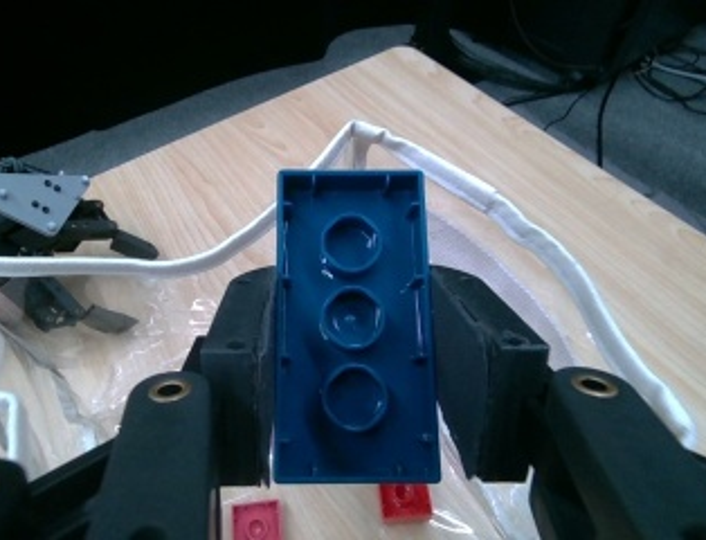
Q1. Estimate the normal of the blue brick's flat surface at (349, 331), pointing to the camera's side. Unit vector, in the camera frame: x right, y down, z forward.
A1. x=0.06, y=-0.25, z=-0.97

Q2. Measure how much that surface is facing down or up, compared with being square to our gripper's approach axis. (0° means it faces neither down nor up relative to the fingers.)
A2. 32° up

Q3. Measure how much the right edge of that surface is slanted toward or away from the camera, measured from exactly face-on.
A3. 3° away

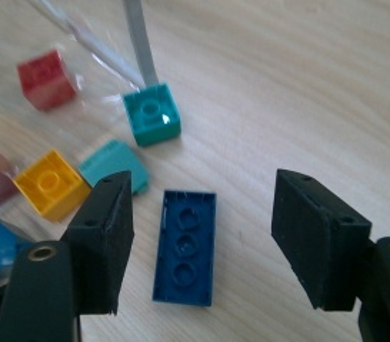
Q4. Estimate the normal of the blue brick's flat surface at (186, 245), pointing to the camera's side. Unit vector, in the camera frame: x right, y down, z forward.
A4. x=-0.01, y=-0.39, z=-0.92

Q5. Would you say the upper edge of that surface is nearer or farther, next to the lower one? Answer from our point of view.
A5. farther

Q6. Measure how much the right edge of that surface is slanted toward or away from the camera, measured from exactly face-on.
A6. 2° toward

